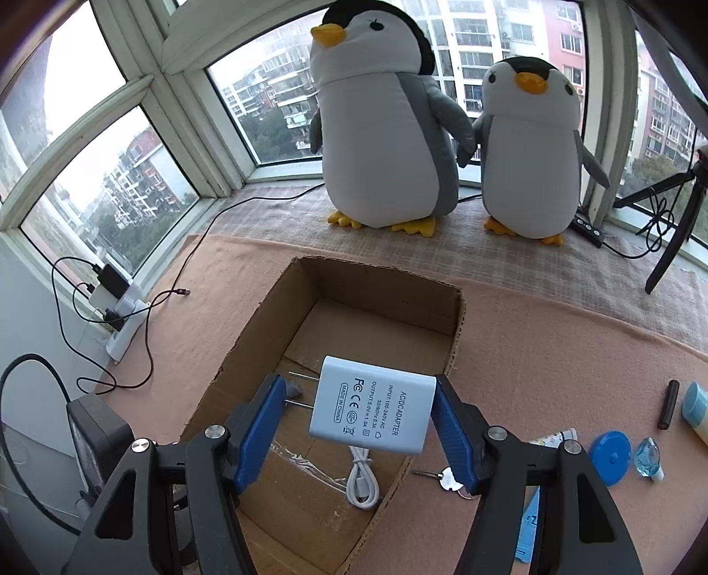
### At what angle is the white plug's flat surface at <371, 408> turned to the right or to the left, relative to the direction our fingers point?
0°

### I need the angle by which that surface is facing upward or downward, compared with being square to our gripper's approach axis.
upward by 32°

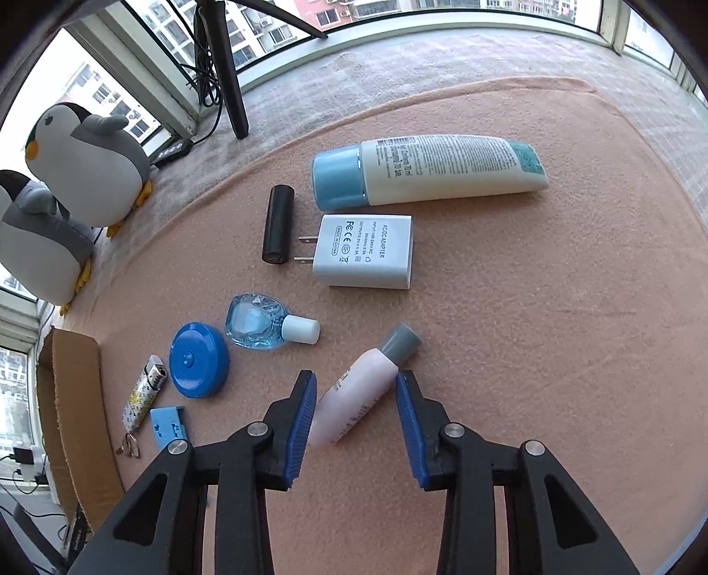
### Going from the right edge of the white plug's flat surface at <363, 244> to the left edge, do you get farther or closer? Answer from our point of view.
farther

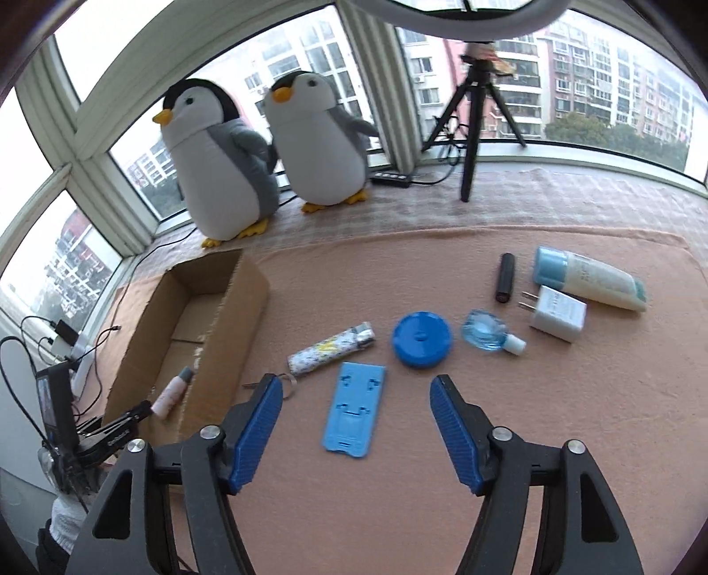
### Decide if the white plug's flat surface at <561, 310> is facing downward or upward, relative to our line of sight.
upward

